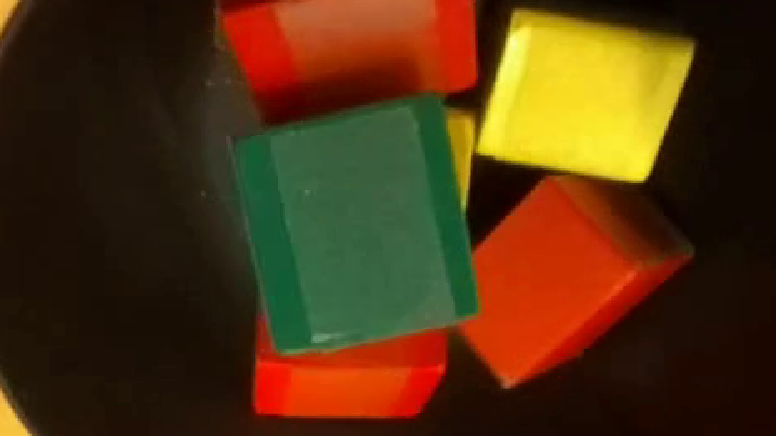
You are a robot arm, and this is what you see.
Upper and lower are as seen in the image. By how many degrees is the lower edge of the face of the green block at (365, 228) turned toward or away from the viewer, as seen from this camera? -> away by 5°
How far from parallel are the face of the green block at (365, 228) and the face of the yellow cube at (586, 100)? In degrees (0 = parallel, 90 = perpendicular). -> 25°
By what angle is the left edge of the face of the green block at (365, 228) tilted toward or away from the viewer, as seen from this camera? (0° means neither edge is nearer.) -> away by 4°
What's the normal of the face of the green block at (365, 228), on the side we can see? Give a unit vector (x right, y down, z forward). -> x=-0.05, y=0.07, z=-1.00
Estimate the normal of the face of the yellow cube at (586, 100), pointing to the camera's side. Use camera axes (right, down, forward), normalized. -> x=-0.05, y=0.48, z=-0.87
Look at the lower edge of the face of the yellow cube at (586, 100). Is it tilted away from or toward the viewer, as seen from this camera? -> away
